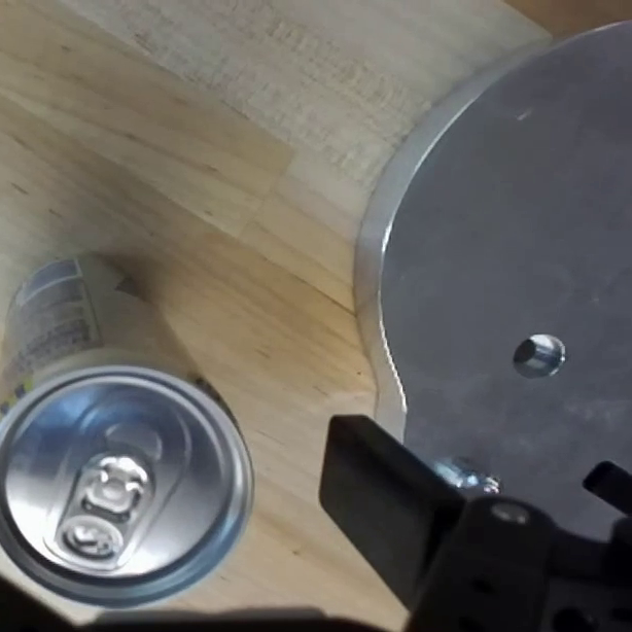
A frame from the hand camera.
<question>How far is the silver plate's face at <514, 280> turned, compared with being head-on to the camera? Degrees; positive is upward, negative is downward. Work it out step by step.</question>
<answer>Normal (right, down, forward): [0.33, 0.22, -0.92]
Result: -13</answer>
